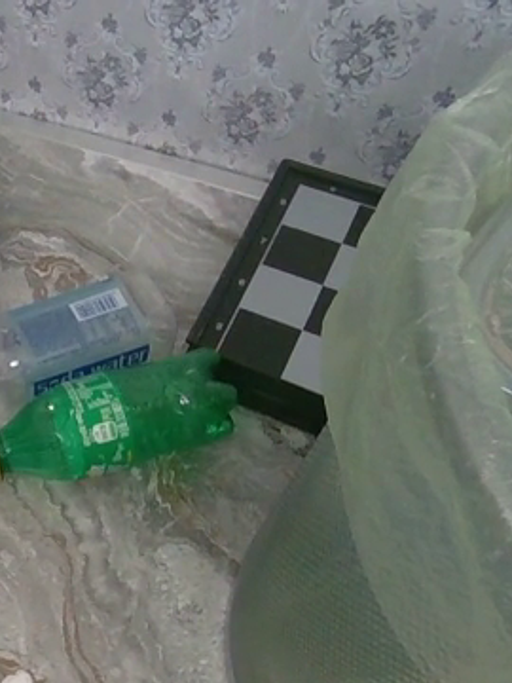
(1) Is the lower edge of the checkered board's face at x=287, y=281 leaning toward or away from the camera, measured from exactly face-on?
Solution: Toward
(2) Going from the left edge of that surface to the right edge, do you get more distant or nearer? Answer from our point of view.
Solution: More distant
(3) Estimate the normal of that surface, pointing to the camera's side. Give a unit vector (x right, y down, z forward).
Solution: x=0.24, y=-0.59, z=-0.77
